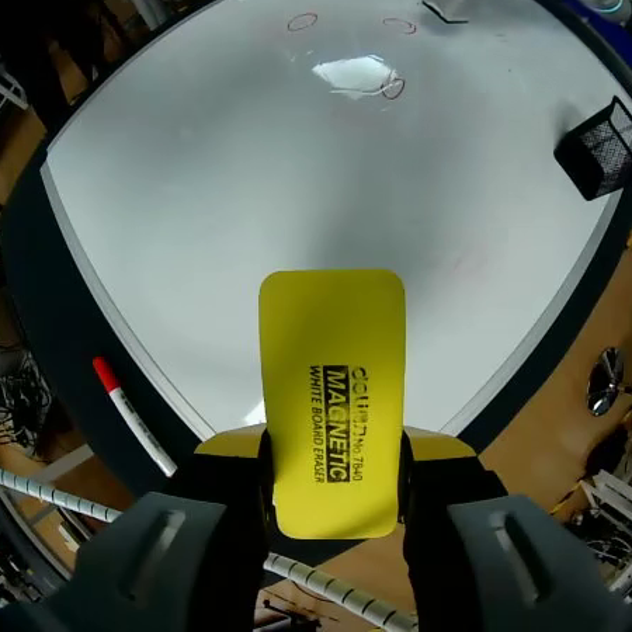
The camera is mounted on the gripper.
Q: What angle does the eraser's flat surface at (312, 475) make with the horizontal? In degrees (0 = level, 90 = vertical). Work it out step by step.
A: Normal (right, down, forward): (-0.09, 0.01, -1.00)
Up: (-0.04, 0.05, -1.00)
Result: 3 degrees.
